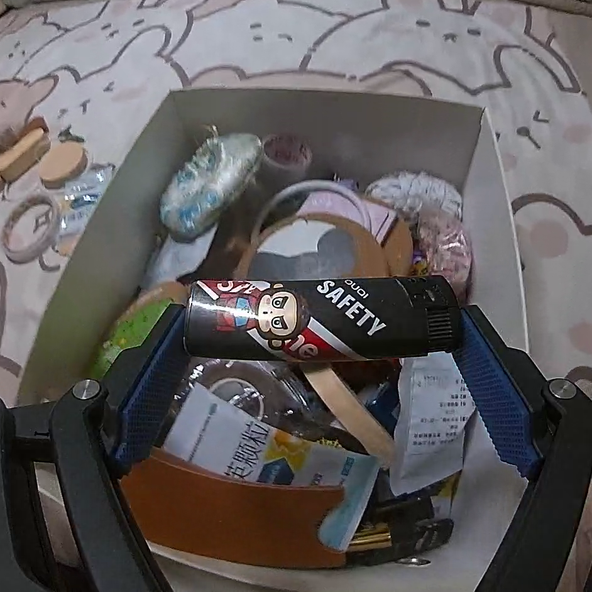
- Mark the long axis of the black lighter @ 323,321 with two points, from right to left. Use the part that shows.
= 460,309 and 184,324
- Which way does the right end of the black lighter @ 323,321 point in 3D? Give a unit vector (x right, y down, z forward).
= [1.00, -0.05, -0.06]
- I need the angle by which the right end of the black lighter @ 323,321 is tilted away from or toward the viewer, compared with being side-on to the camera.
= 0°
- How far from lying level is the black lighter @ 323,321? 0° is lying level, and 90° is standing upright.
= 1°
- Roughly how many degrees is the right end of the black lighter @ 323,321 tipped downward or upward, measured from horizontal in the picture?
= upward by 3°
